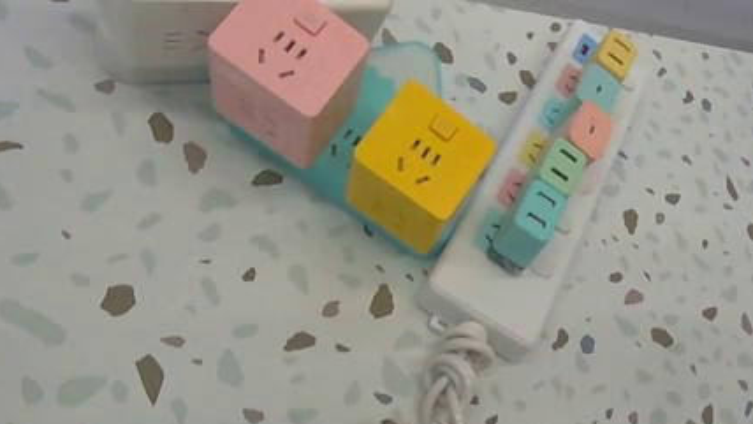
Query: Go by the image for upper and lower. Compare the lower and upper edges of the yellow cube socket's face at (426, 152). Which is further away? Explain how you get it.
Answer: Normal (right, down, forward): x=0.12, y=-0.33, z=-0.94
Result: Upper.
